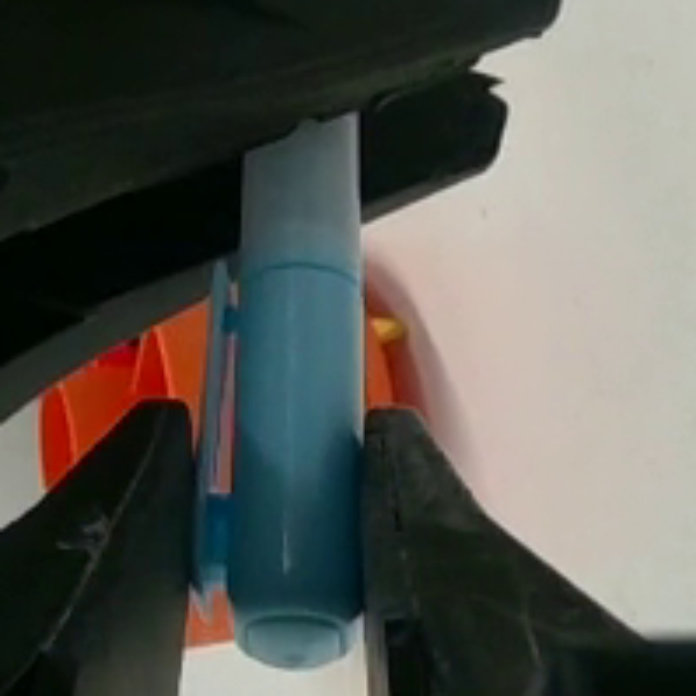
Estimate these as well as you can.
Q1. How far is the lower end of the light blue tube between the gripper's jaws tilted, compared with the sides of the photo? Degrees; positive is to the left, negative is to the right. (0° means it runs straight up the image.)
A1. 1

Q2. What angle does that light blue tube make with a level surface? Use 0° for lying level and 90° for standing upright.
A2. 14 deg

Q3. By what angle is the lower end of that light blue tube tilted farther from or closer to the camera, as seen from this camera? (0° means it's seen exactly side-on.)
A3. Closer to the camera by 26 deg

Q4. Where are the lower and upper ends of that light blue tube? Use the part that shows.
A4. (291, 669) and (303, 112)

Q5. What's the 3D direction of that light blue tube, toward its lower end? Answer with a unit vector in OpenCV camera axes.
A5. x=0.00, y=0.90, z=-0.44

